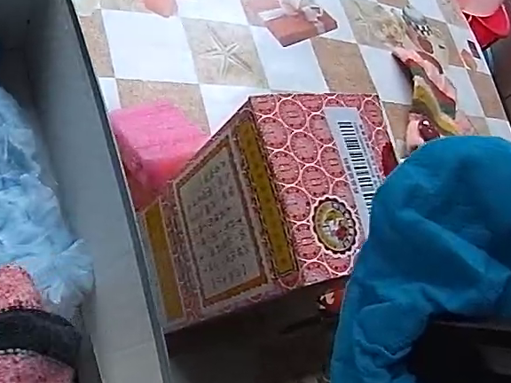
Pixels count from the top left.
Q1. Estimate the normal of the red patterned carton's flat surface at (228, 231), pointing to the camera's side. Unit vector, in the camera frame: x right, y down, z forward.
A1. [-0.81, 0.09, -0.58]

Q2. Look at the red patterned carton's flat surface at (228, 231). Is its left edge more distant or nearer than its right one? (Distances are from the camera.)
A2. More distant.

